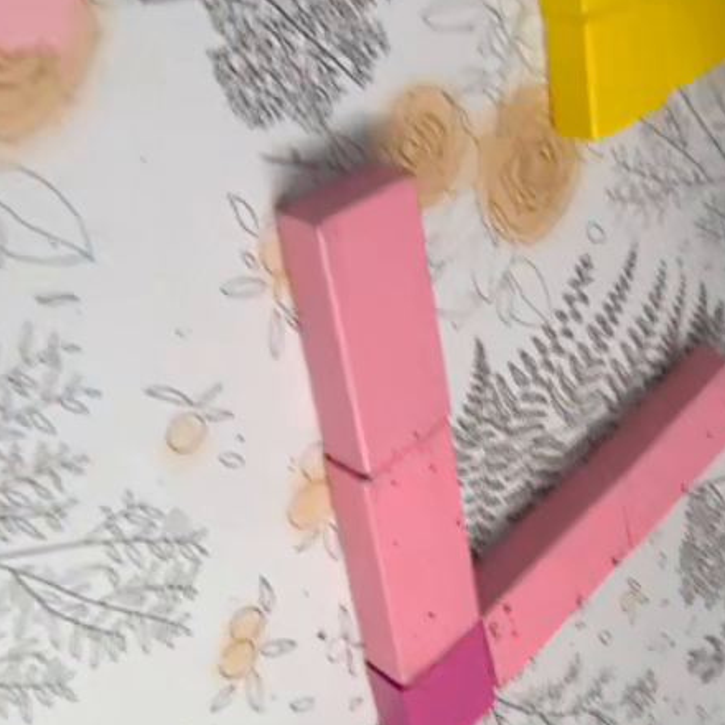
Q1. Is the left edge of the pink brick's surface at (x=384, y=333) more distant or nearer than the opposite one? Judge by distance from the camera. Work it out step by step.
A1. Normal (right, down, forward): (0.63, 0.30, -0.72)
Result: nearer

